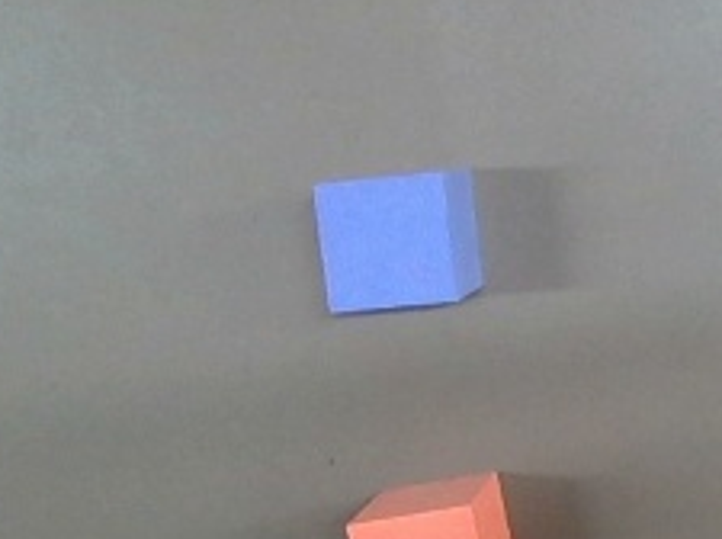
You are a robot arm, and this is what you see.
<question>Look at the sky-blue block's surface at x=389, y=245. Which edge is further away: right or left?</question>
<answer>Left</answer>
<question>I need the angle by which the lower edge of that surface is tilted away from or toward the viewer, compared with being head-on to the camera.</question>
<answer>6 deg away</answer>
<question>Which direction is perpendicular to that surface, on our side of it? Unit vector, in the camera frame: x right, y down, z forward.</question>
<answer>(-0.31, 0.12, -0.94)</answer>
